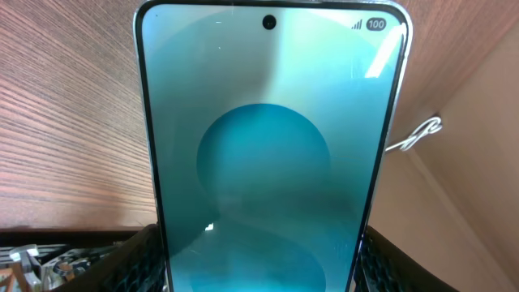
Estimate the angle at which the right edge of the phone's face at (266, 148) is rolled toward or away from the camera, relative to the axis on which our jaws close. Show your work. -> Normal (right, down, forward): [-0.01, 0.35, -0.94]
Line between the fingertips: [1.00, 0.01, 0.00]
Result: 0°
